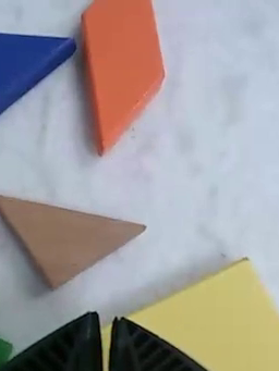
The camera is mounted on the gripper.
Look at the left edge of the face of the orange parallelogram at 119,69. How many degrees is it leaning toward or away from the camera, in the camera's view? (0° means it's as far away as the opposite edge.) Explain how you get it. Normal (right, down, forward): [0.14, -0.36, -0.92]
Result: Toward the camera by 7 degrees.
